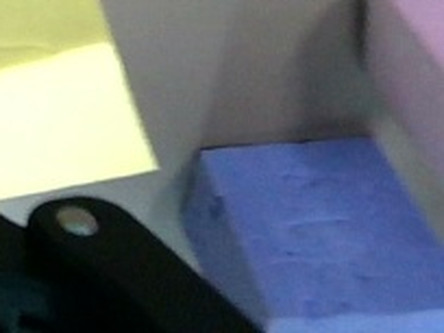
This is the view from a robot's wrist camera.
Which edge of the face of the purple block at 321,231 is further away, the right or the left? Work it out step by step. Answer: Normal (right, down, forward): [0.18, -0.47, -0.86]
Result: the right edge
